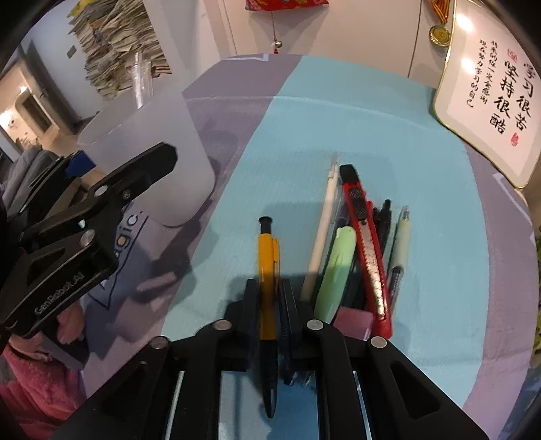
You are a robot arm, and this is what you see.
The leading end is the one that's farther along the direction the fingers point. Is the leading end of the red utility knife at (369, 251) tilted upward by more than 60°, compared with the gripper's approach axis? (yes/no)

No.

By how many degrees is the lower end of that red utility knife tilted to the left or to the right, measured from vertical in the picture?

To the right by 13°.

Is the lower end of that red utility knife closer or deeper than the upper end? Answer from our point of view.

Closer.

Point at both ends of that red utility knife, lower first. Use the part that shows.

(383, 339) and (344, 164)

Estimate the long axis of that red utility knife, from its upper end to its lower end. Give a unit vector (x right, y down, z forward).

x=0.08, y=0.89, z=-0.45

